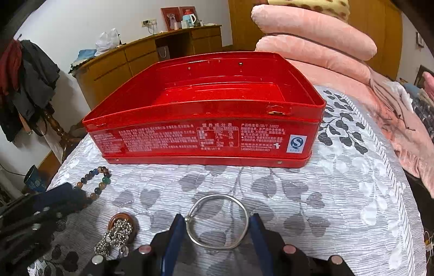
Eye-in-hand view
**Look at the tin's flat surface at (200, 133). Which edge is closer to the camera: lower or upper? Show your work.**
Normal (right, down, forward): (-0.13, 0.62, -0.77)
Result: upper

